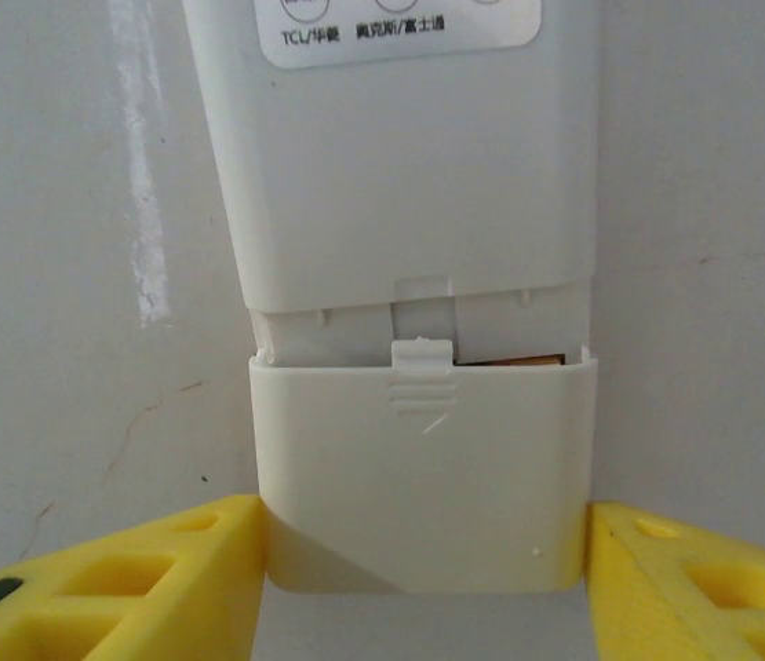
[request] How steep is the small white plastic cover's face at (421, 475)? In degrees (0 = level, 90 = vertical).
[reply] 8 degrees
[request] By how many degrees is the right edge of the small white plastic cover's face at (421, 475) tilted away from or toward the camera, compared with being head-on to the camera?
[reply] 2 degrees toward the camera
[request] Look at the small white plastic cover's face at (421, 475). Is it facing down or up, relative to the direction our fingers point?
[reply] Up
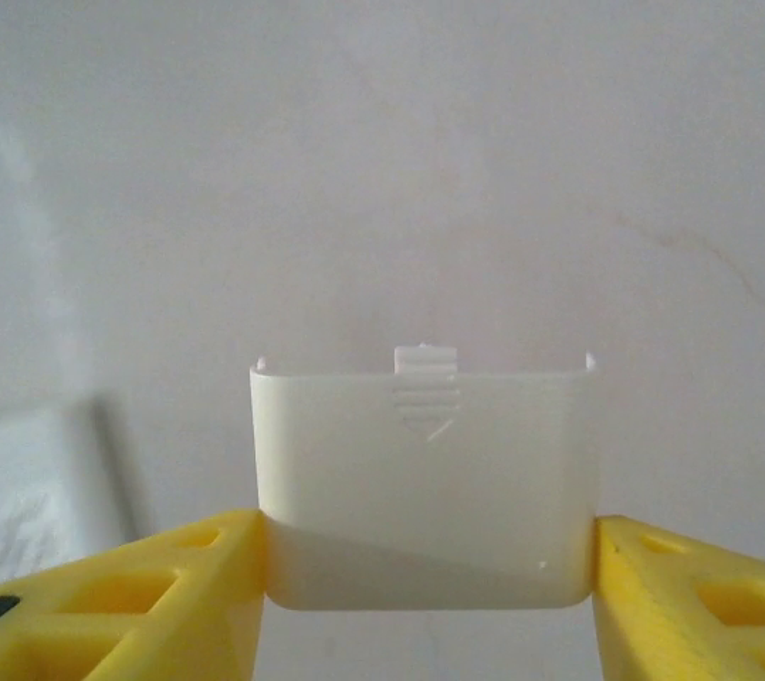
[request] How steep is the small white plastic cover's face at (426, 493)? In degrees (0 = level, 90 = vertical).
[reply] 9 degrees
